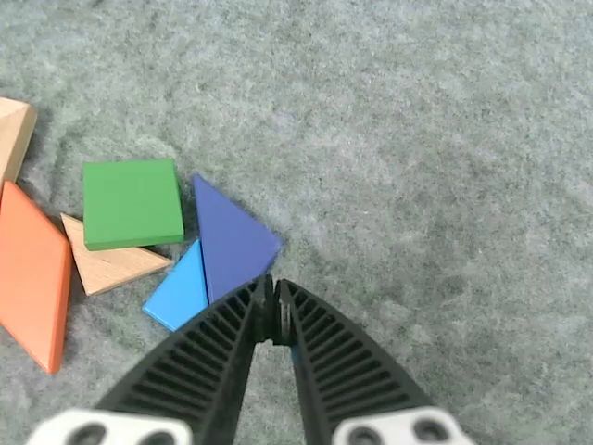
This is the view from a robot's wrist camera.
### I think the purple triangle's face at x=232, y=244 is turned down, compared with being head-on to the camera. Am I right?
No

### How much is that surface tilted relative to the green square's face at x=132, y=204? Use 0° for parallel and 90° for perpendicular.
6 degrees

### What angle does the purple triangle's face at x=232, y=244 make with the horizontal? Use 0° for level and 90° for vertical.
1 degree

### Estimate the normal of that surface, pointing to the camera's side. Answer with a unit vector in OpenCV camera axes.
[0.18, -0.26, -0.95]

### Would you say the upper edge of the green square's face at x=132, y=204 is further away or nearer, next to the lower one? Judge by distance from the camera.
Further away

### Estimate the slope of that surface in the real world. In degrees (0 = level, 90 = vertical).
7 degrees

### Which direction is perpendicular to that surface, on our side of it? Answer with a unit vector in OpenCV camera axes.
[0.19, -0.36, -0.91]

